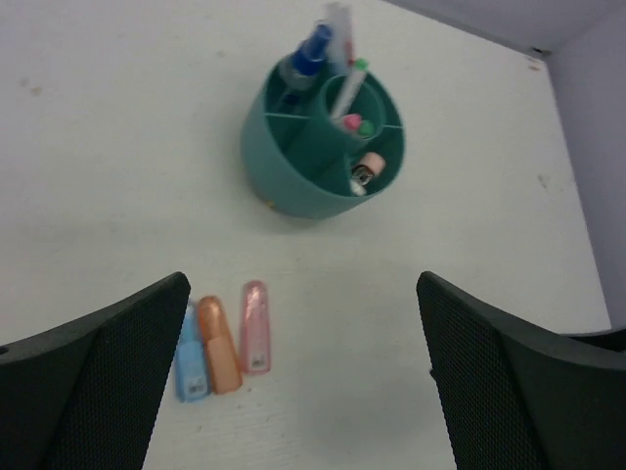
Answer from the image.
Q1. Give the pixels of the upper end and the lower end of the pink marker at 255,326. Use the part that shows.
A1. 254,281 and 256,373

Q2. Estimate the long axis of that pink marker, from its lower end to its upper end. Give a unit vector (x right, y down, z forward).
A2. (-0.07, -0.94, 0.33)

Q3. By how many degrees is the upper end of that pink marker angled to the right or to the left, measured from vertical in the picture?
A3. left by 2°

